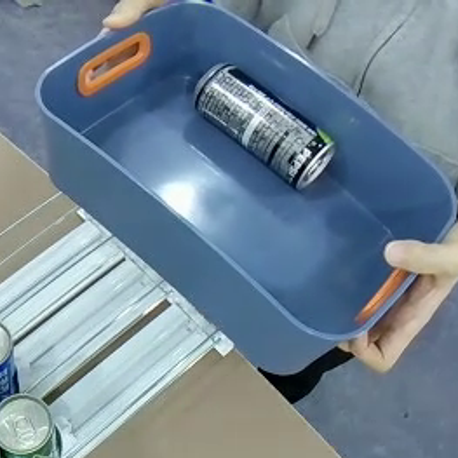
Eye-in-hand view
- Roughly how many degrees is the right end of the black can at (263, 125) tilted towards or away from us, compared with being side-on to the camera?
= towards by 16°
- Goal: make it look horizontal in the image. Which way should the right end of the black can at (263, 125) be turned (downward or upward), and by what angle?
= turn it up by 38°
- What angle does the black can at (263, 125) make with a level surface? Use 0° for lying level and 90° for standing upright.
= 0°
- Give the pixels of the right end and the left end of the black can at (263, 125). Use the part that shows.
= (322, 172) and (201, 80)
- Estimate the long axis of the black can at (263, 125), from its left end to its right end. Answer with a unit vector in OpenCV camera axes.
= x=0.74, y=0.64, z=-0.22
